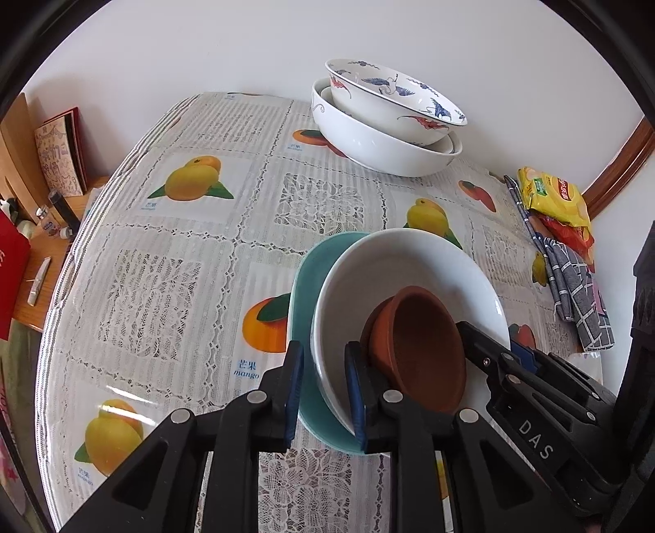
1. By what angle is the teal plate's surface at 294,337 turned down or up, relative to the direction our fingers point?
up by 42°
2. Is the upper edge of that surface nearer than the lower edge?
nope
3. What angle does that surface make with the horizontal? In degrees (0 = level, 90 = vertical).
2°
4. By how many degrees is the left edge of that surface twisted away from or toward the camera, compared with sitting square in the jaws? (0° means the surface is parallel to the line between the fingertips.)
toward the camera by 11°
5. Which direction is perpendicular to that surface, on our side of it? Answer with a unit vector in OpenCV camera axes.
x=0.22, y=-0.51, z=-0.84
